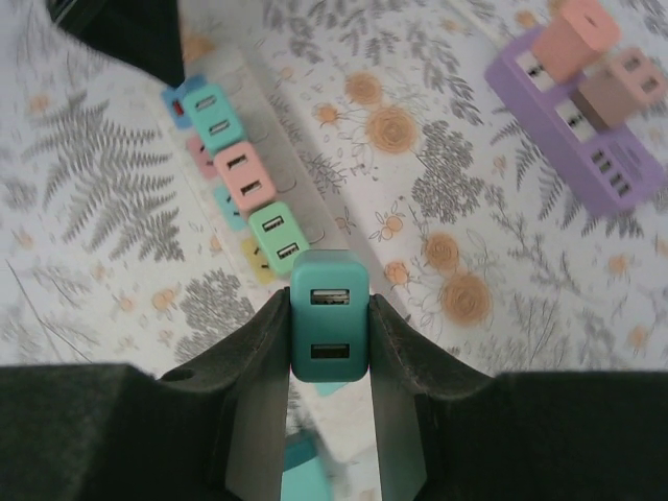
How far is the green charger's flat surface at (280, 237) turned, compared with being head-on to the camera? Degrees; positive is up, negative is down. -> 11
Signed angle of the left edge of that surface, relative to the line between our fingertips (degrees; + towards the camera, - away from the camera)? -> 8
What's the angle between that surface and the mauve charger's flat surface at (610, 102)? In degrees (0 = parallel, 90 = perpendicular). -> 85 degrees
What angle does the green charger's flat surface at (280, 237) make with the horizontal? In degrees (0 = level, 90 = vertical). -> 4 degrees
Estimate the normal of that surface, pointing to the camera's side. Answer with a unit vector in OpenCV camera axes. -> x=0.13, y=-0.15, z=-0.98
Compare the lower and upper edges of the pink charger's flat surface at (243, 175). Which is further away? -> the upper edge
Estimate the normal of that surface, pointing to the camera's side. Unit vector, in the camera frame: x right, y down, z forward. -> x=0.09, y=-0.16, z=-0.98
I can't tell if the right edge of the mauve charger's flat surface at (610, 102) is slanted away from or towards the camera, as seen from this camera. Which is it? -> towards the camera
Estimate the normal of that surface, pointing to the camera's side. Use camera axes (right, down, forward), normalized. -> x=-0.83, y=0.55, z=-0.10
